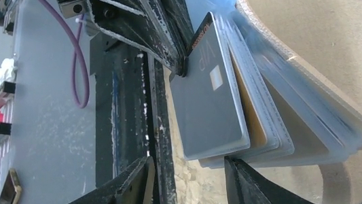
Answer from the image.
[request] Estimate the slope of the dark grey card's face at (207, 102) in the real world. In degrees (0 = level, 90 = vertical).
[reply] 30°
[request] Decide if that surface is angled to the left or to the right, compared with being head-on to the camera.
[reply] To the left
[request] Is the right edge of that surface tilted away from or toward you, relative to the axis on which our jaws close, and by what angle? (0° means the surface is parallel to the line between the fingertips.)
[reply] Toward me by 67°
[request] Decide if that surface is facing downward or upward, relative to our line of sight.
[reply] Downward
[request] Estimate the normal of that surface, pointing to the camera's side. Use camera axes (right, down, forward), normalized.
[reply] [-0.93, 0.13, -0.34]
